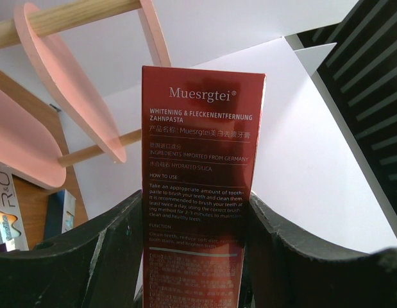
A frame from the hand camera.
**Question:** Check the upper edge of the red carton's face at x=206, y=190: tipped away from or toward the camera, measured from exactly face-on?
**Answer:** toward

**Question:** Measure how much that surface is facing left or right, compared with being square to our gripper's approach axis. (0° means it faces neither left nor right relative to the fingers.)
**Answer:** 1 degree left

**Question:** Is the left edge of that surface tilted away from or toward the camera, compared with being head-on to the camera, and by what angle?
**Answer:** 1 degree away

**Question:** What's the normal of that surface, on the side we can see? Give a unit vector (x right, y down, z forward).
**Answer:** [-0.04, 0.23, -0.97]

